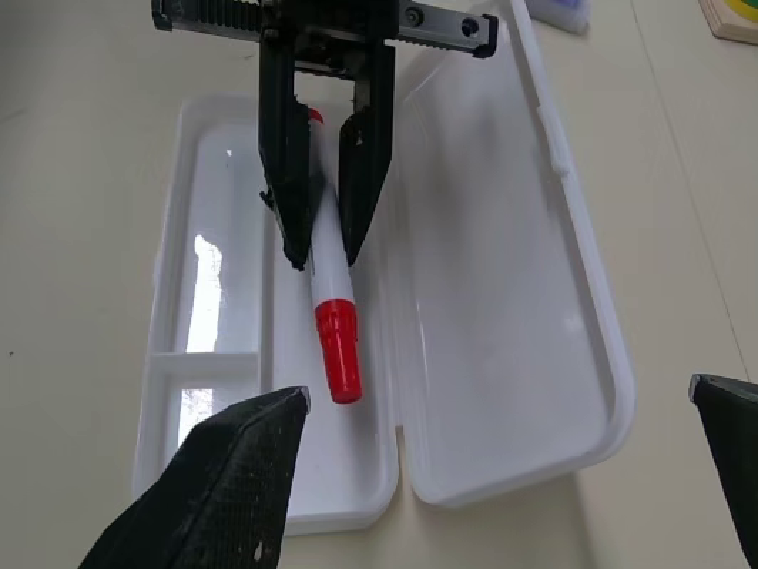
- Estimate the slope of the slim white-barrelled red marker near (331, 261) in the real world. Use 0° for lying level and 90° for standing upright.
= 2 deg
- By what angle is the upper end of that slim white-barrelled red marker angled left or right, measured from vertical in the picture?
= Left by 6 deg
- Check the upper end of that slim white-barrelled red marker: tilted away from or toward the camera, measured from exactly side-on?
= Away
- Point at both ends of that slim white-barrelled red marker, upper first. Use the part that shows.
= (316, 108) and (346, 403)
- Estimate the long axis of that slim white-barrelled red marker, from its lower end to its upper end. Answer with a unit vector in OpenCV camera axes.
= x=-0.12, y=-0.83, z=0.55
